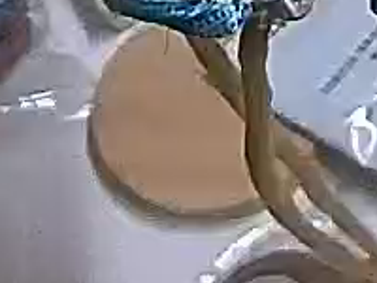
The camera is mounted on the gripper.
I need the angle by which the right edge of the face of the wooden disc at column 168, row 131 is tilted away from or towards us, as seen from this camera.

20° towards

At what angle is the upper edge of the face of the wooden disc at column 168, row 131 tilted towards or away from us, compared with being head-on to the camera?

14° away

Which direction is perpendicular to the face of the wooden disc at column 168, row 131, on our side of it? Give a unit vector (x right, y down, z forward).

[-0.32, -0.22, -0.92]

